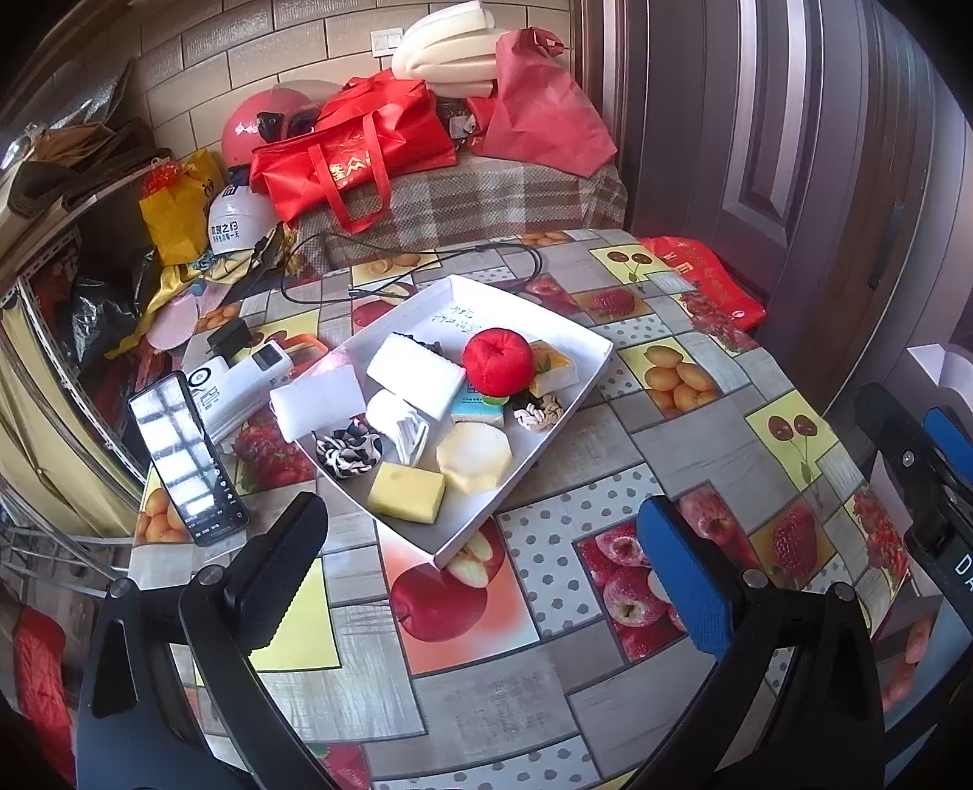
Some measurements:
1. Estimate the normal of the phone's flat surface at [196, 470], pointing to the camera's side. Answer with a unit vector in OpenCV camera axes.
(0.43, 0.06, -0.90)
